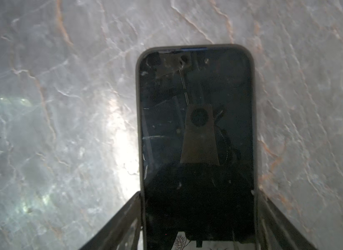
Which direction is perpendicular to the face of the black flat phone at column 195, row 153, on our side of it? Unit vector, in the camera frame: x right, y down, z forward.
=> [-0.16, 0.04, -0.99]
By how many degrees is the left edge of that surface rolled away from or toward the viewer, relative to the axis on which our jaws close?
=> toward the viewer by 1 degree
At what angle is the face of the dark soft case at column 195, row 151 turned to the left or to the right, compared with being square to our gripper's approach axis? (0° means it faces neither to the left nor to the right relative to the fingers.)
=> to the right by 1 degree
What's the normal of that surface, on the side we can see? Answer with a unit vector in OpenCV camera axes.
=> [-0.16, 0.04, -0.99]
